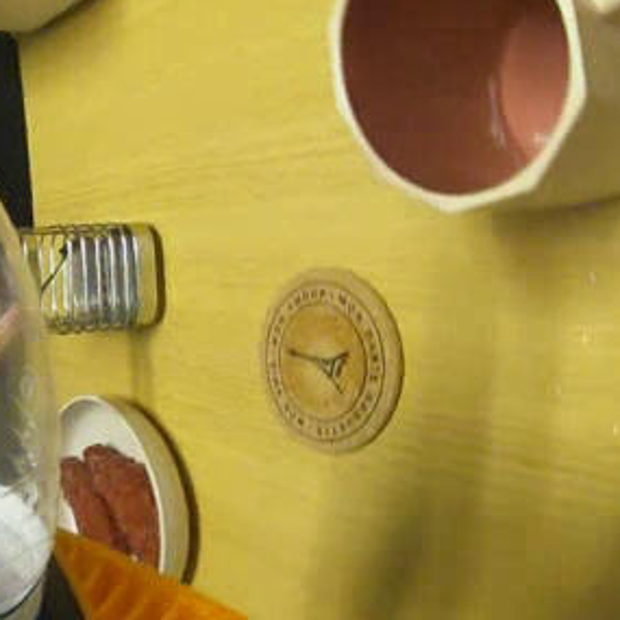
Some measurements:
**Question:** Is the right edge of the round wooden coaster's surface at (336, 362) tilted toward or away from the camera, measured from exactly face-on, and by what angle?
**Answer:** toward the camera by 45 degrees

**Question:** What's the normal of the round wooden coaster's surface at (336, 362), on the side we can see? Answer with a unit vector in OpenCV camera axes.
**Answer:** [-0.73, 0.04, -0.69]

